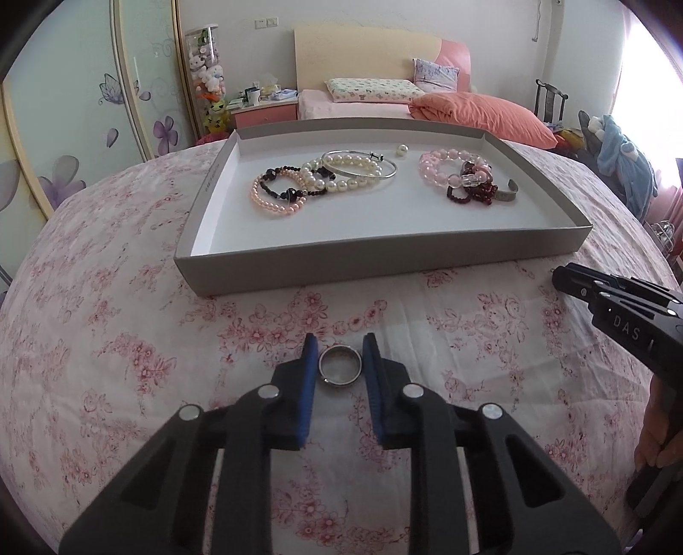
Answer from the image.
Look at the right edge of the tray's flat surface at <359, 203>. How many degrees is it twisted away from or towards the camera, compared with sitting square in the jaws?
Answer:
0°
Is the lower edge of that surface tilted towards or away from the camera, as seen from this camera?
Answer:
towards the camera
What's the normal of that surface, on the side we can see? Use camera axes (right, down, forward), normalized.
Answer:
x=0.01, y=-0.60, z=-0.80
